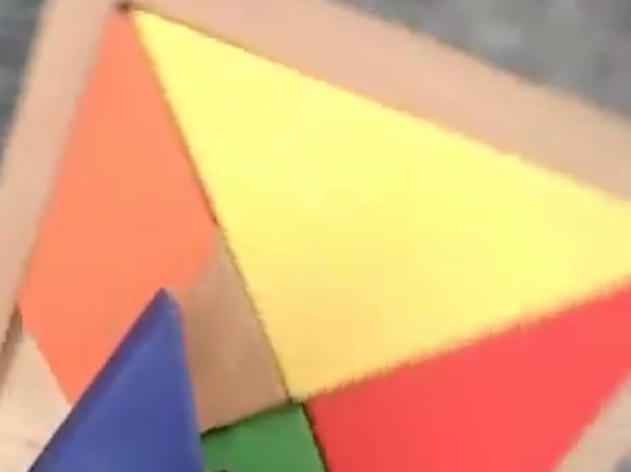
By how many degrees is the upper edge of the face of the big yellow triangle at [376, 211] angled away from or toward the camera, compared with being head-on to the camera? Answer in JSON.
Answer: {"direction": "toward", "degrees": 20}
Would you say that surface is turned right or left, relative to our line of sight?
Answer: right
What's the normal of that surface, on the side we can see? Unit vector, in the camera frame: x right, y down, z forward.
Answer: x=0.30, y=0.34, z=-0.89
